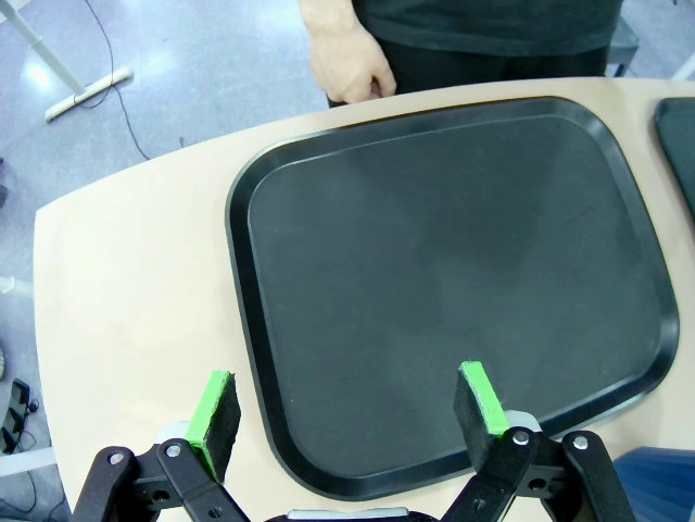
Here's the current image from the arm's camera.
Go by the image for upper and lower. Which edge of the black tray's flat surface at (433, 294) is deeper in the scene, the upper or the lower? The upper edge.
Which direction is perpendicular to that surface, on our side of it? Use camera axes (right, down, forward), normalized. [-0.02, -0.25, -0.97]
